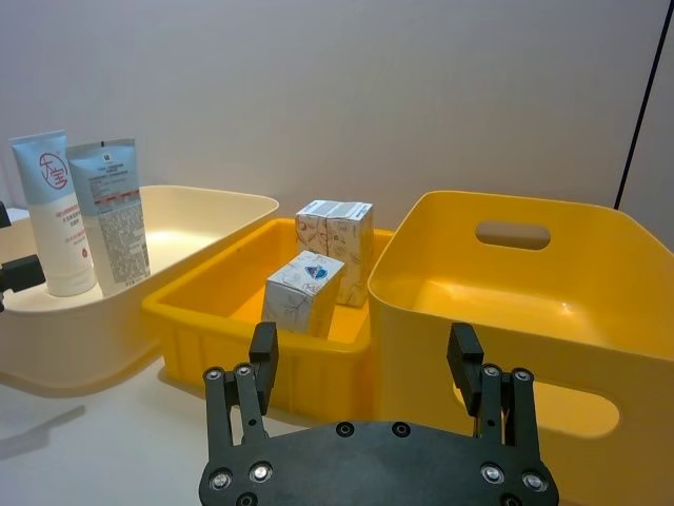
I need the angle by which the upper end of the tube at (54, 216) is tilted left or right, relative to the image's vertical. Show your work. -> Ends: upper (34, 132); lower (72, 295)
Result: Left by 13°
